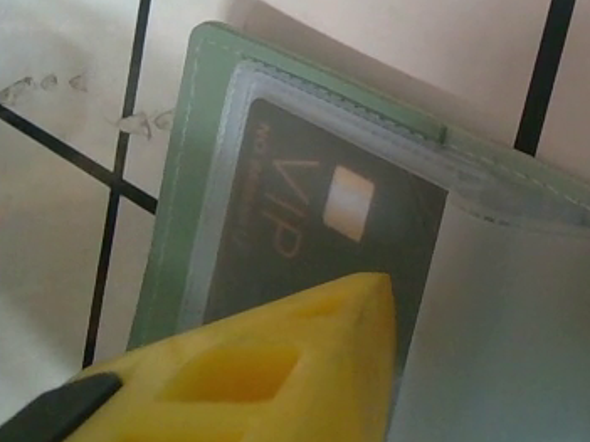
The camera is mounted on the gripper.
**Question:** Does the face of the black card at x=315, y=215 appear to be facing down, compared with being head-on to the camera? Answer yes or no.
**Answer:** yes

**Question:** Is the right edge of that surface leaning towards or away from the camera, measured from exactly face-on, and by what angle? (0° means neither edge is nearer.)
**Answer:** towards by 43°

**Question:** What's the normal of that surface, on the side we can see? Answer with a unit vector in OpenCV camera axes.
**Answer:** [-0.69, 0.21, -0.69]

